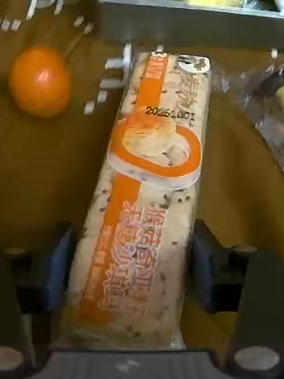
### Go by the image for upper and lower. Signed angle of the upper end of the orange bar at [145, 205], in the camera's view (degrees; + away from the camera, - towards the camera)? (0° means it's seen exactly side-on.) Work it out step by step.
Ends: upper [181, 51]; lower [106, 357]
Axis, lower to upper (right, down, forward): (0.20, -0.80, 0.56)
Result: 37

